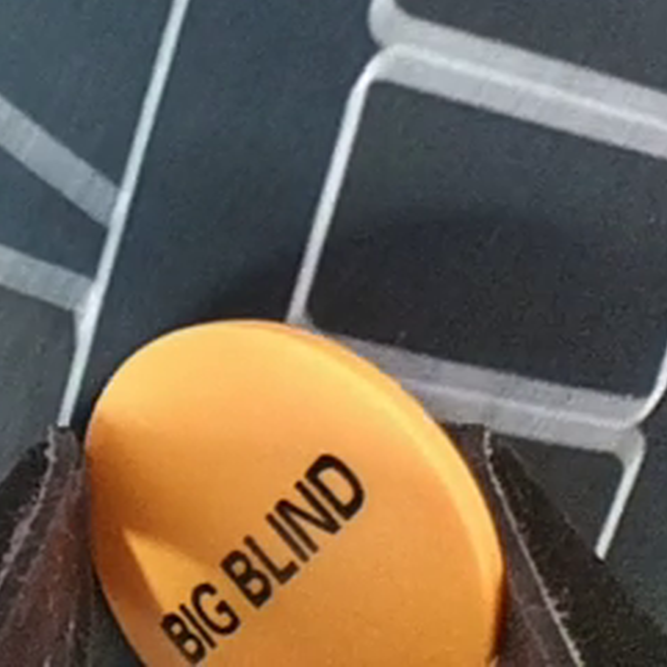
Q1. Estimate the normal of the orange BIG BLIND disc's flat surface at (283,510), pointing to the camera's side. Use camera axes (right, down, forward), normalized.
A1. [-0.45, 0.21, -0.87]

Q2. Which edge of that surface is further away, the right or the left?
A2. the left edge

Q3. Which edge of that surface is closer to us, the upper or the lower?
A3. the upper edge

